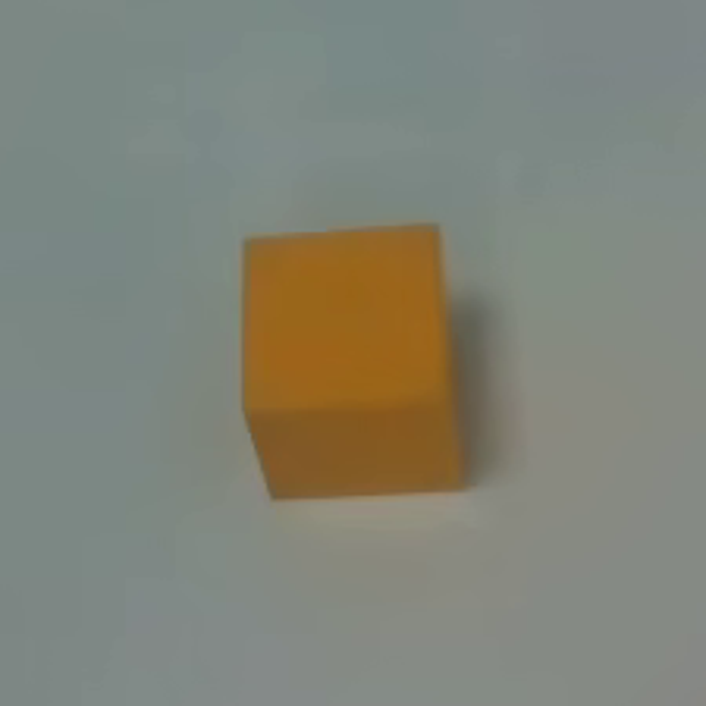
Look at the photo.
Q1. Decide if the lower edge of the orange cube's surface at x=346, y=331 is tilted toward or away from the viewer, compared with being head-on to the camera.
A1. toward

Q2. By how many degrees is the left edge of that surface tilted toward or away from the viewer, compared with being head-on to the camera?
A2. away by 7 deg

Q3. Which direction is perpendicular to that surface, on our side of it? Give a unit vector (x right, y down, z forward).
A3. (-0.10, -0.49, -0.86)

